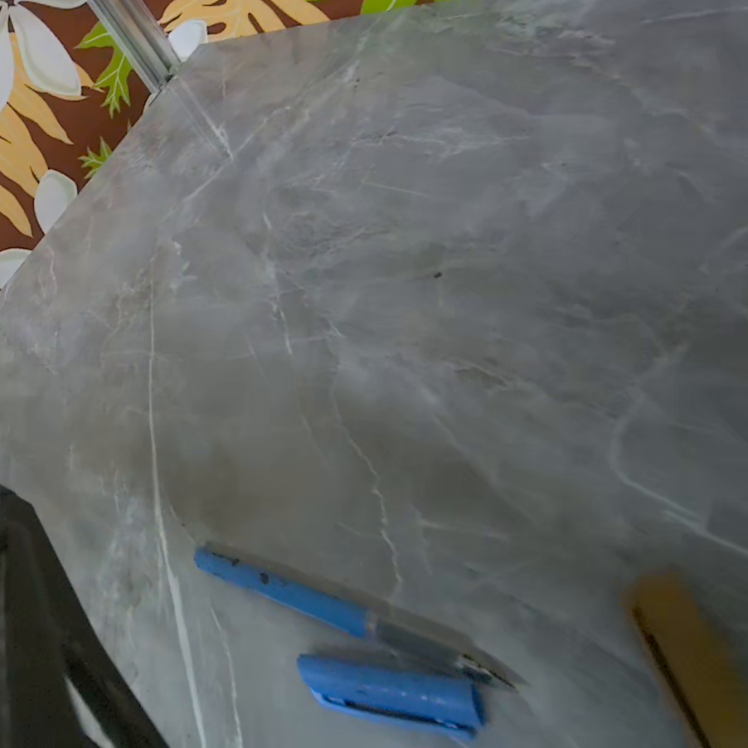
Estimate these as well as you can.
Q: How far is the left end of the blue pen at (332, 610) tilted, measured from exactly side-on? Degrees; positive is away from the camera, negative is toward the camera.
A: 20
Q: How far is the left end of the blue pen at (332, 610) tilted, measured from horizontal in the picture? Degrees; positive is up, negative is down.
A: 22
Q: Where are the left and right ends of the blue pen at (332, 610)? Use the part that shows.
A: (195, 554) and (513, 684)
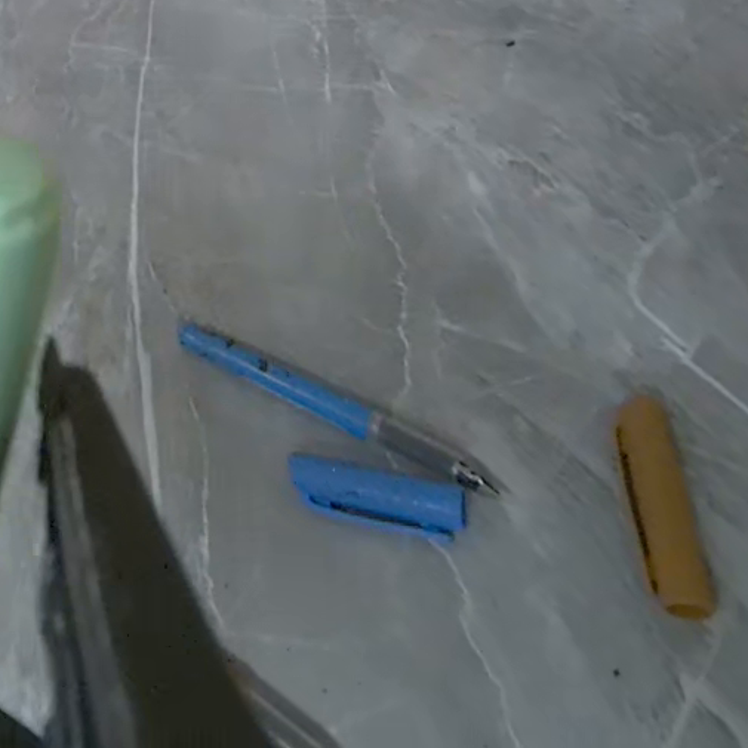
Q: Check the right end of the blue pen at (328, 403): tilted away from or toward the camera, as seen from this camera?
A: toward
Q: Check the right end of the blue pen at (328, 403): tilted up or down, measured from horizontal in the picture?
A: down
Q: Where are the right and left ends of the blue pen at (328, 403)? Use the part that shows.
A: (499, 486) and (180, 330)
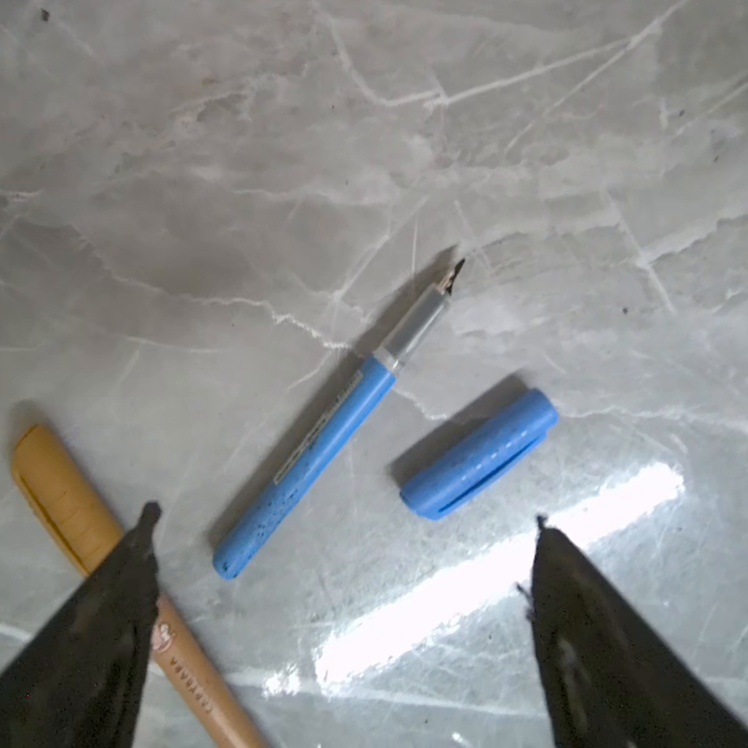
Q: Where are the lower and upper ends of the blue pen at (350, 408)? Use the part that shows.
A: (219, 573) and (466, 263)
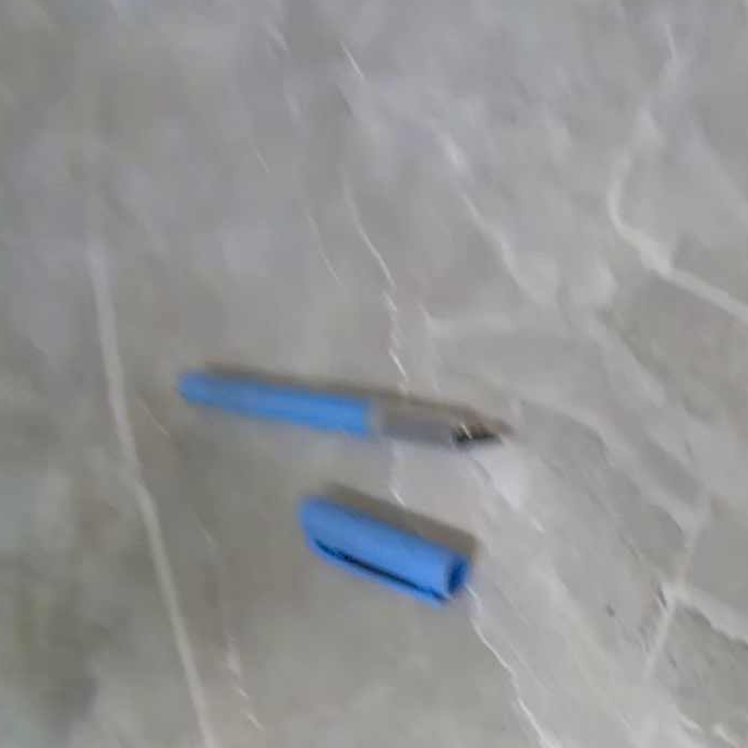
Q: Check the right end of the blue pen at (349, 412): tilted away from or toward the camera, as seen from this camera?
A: toward
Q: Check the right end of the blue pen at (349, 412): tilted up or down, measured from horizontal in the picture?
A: down
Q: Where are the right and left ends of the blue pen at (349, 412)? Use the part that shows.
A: (497, 435) and (179, 386)
